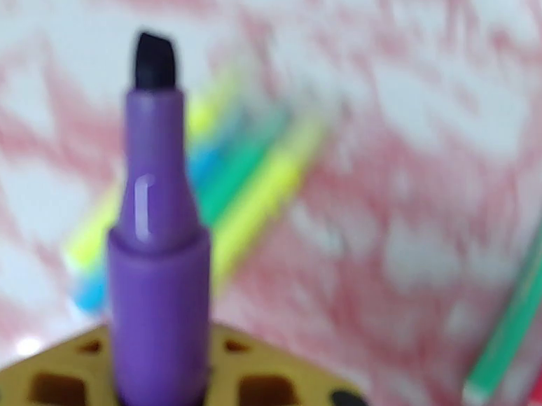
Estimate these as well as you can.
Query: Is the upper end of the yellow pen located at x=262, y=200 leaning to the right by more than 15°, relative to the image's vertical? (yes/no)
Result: yes
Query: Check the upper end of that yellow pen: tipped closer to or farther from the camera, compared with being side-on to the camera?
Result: farther
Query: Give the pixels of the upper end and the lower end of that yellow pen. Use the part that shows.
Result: x=317, y=117 and x=203, y=280
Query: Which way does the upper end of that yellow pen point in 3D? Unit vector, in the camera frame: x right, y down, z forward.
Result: x=0.56, y=-0.81, z=0.19
